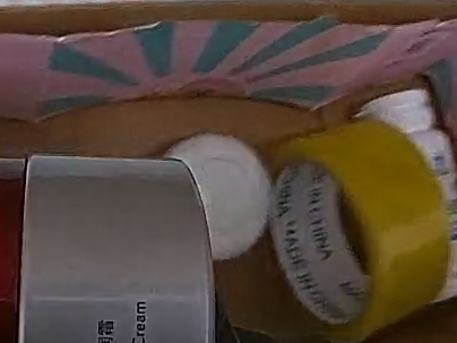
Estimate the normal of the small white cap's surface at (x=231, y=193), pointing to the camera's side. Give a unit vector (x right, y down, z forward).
[0.39, -0.12, -0.91]
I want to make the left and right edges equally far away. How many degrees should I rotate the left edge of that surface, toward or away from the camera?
turn it away from the camera by 24°
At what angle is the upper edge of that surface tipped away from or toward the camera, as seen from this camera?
away by 5°
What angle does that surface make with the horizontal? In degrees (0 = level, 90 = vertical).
3°
